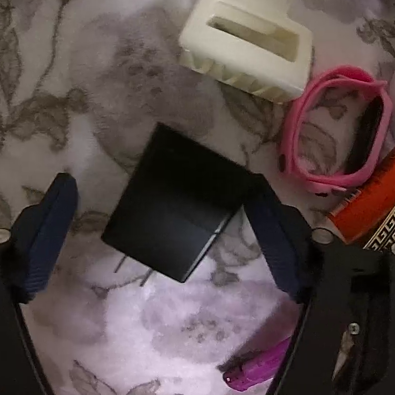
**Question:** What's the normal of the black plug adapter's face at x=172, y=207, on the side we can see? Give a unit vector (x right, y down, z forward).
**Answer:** [0.02, 0.22, -0.97]

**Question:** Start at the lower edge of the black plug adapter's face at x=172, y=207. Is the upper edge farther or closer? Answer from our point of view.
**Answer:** Closer

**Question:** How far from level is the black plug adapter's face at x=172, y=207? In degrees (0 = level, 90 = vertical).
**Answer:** 4°

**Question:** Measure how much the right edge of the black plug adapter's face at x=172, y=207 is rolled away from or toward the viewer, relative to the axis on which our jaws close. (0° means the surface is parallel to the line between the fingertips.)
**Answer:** Toward the viewer by 7°

